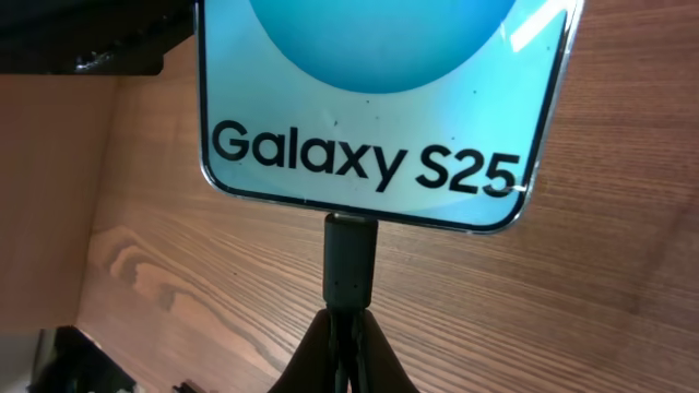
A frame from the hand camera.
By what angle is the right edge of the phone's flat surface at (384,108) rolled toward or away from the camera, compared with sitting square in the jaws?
Toward the camera by 9°.

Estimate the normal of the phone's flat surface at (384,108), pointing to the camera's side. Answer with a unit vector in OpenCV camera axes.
[-0.16, 0.25, -0.95]

